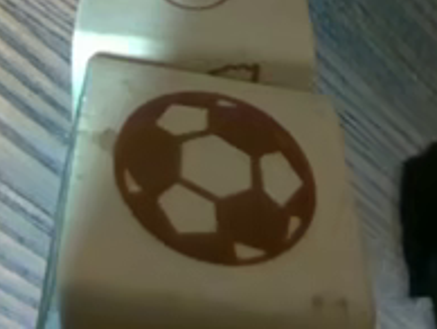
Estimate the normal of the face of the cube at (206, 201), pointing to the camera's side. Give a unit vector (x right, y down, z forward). x=0.10, y=-0.59, z=-0.80
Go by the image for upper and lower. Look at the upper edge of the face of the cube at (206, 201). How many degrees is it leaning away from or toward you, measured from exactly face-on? Away by 33°.
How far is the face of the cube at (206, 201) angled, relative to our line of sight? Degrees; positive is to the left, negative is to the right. -6
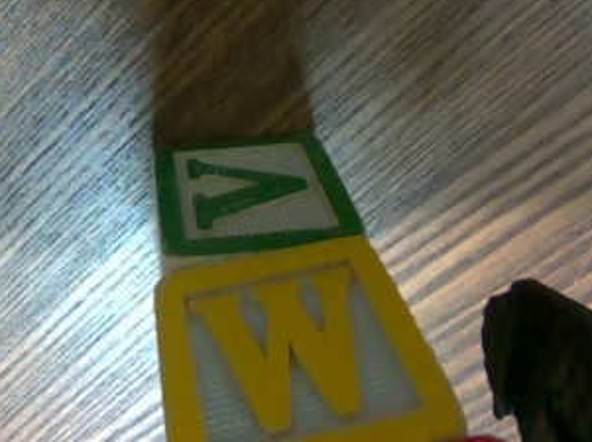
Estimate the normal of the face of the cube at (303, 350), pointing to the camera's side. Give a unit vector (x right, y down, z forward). x=0.08, y=-0.74, z=-0.66
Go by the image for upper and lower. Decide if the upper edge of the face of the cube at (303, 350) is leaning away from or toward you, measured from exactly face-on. Away.
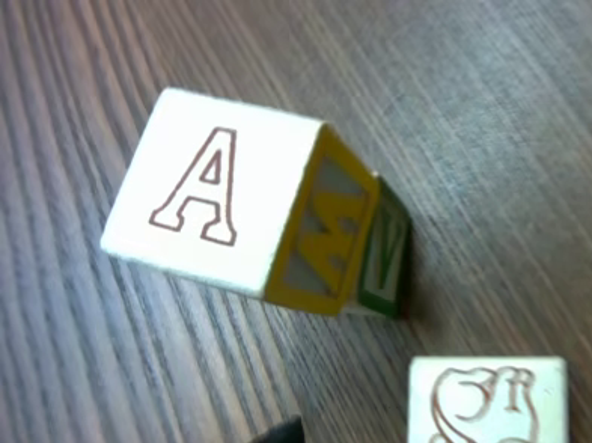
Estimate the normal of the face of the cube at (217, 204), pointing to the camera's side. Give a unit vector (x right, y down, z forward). x=-0.43, y=-0.28, z=-0.86
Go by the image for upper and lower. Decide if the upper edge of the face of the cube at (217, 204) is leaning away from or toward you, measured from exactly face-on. Away.
